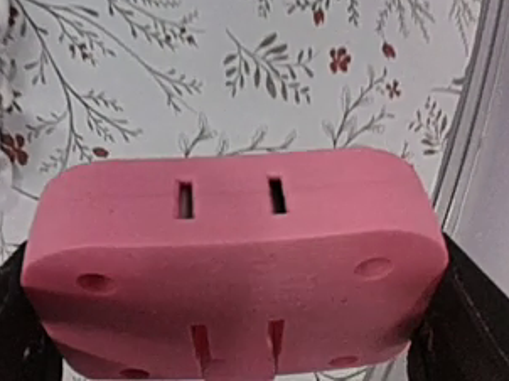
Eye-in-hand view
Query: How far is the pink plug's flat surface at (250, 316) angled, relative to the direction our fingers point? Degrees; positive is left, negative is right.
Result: -4
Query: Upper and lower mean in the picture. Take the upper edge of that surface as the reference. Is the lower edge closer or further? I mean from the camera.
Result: Further
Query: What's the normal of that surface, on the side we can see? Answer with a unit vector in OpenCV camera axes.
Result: (0.11, 0.70, -0.70)
